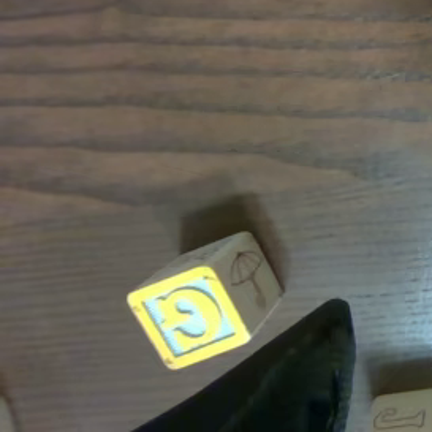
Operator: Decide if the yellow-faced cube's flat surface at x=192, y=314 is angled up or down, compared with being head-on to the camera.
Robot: Down.
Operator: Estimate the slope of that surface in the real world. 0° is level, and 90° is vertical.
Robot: 1°.
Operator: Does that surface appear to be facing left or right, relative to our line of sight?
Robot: Left.
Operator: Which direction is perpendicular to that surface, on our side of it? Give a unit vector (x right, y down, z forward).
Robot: [-0.43, 0.33, -0.84]
